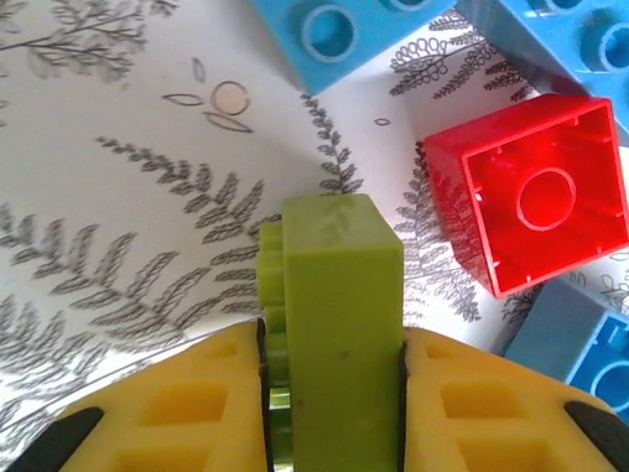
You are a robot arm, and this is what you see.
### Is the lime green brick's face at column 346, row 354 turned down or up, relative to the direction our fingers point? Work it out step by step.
Normal (right, down, forward): [0.07, 0.32, -0.95]
Fingers: [0.02, -0.54, 0.84]
Result: up

